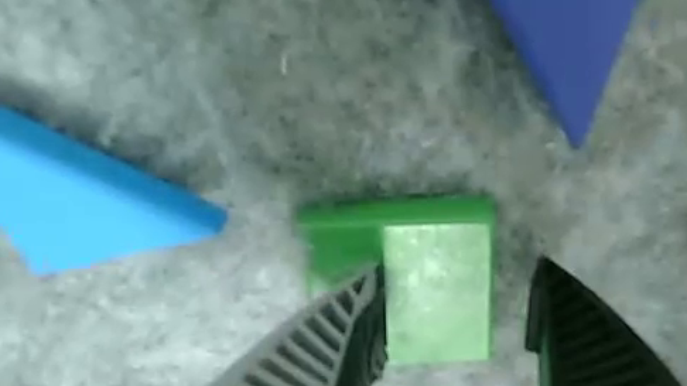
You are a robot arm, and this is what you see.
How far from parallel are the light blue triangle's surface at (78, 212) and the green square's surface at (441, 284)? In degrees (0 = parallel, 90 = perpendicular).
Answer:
3°
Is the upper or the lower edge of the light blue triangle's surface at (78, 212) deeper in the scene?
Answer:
the lower edge
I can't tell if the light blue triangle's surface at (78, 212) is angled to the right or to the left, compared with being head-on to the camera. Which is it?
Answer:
to the left
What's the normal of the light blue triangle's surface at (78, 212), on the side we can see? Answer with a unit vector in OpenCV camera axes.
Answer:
(-0.10, 0.55, -0.83)
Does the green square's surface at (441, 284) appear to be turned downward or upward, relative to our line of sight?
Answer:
downward
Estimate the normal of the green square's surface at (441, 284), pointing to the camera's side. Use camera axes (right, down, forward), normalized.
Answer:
(-0.12, 0.51, -0.85)
